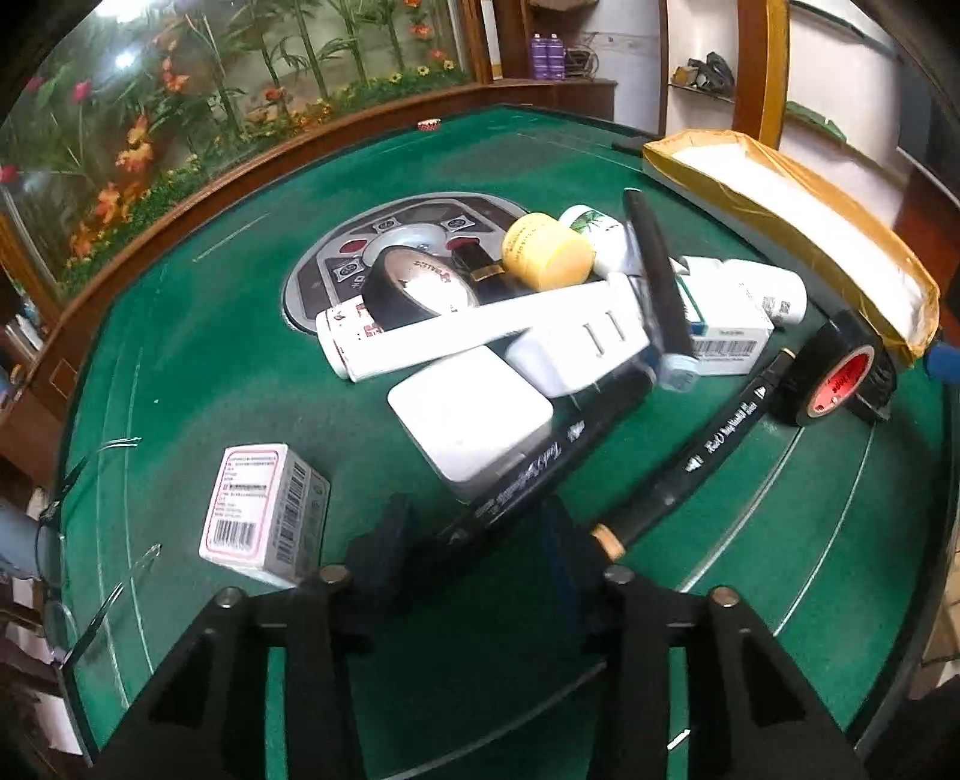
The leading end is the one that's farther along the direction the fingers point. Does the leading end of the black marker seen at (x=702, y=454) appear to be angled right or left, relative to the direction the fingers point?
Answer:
right
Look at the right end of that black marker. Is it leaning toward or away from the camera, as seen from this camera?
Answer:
away from the camera
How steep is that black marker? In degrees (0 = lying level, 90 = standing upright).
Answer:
3 deg
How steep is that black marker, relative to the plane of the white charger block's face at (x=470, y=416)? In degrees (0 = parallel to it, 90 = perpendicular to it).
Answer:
2 deg
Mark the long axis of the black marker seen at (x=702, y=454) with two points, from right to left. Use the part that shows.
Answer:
(x=791, y=352) and (x=599, y=544)
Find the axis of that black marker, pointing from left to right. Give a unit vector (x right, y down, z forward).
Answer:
(0.84, -0.51, 0.19)
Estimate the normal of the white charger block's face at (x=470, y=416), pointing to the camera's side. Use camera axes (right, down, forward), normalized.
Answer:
(-0.07, -0.49, -0.87)
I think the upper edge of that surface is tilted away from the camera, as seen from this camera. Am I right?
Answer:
yes
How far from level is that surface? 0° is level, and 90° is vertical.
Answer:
7 deg
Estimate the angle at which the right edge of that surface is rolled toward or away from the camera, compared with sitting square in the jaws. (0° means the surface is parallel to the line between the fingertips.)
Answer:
toward the camera by 5 deg
